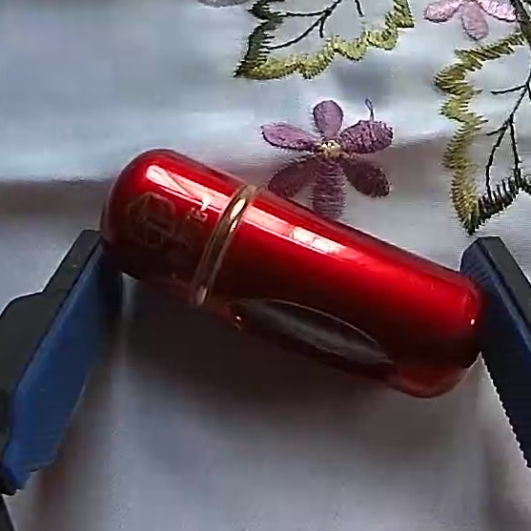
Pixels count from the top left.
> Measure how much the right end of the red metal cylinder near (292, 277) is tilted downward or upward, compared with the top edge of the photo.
down by 23°
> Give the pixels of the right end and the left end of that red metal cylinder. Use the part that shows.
(479, 348) and (109, 192)
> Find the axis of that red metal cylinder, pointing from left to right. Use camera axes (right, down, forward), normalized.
(0.91, 0.40, -0.02)
